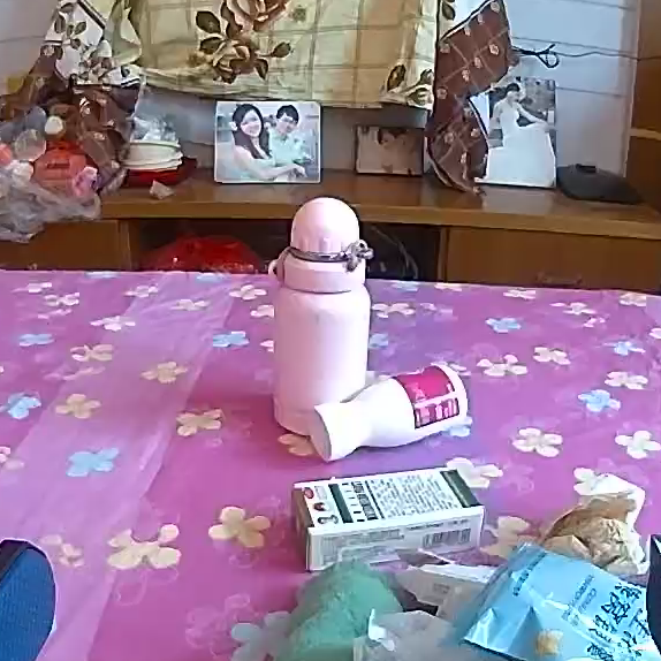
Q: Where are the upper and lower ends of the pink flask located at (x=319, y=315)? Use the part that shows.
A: (x=329, y=197) and (x=311, y=434)
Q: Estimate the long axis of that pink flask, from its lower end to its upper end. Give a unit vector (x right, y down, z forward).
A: (0.08, -0.96, -0.27)
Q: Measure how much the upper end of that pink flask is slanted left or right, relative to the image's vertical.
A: Right by 4 deg.
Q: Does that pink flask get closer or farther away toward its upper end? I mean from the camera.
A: Closer.
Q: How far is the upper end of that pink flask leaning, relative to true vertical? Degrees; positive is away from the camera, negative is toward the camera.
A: 6
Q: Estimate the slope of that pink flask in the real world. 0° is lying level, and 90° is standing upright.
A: 83 deg.
